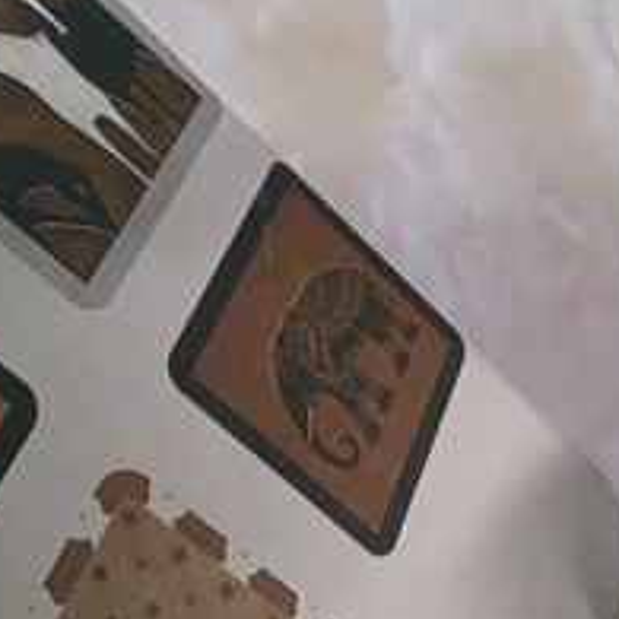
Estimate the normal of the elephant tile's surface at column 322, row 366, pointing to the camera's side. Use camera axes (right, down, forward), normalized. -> x=0.63, y=-0.34, z=-0.70
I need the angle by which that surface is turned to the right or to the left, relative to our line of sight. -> 42° right
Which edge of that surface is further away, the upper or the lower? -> upper
